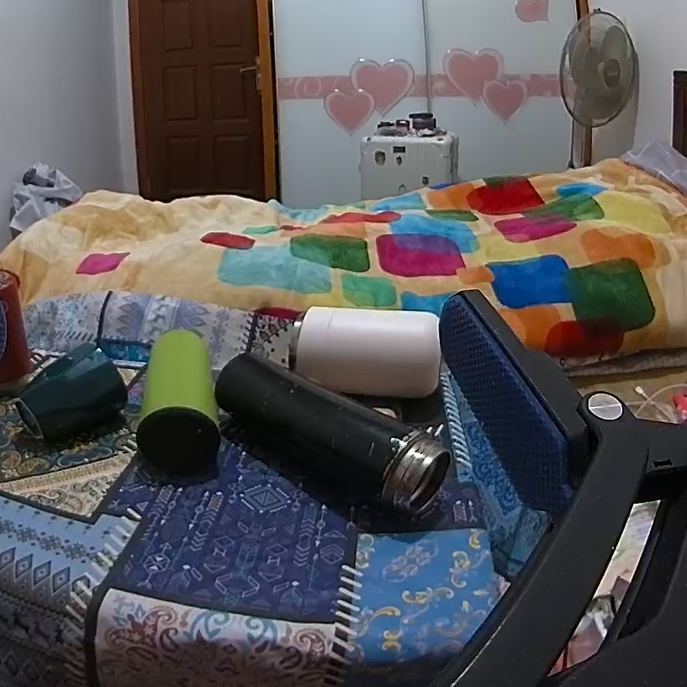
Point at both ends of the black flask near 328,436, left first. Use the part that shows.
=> 224,367 and 436,497
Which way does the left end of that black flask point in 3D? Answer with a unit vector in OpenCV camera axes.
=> (-0.74, -0.36, 0.56)
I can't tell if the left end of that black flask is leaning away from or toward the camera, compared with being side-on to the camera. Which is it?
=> Away from the camera.
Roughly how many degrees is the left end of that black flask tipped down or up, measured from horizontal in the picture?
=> 31° up.
